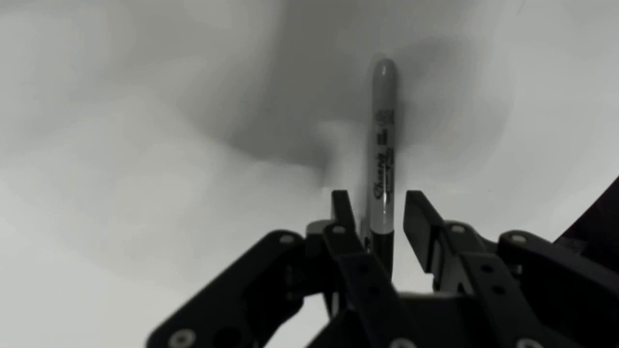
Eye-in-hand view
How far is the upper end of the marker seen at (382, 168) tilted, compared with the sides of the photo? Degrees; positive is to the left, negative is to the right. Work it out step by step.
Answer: Ends: upper (384, 58); lower (379, 275)
Result: -1
